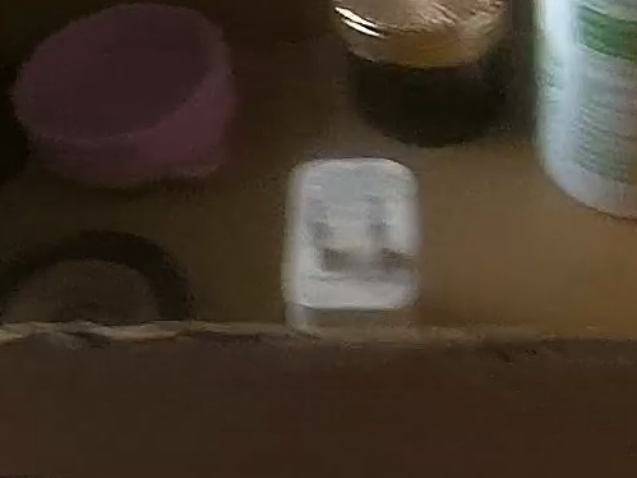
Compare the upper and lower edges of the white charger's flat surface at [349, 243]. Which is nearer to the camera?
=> the lower edge
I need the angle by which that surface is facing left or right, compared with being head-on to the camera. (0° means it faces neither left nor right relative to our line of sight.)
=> 5 deg left
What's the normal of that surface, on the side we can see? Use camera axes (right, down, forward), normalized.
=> x=-0.09, y=-0.65, z=-0.75
